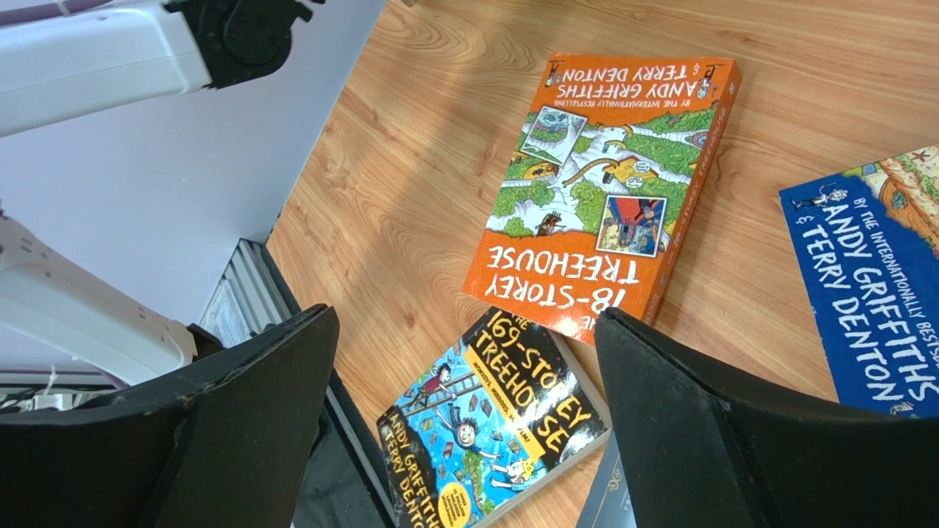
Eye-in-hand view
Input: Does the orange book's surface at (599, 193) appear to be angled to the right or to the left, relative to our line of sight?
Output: to the left
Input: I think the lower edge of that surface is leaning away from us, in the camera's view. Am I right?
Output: nope
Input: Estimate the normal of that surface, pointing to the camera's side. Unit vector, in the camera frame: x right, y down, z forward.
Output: (-0.53, -0.23, -0.81)
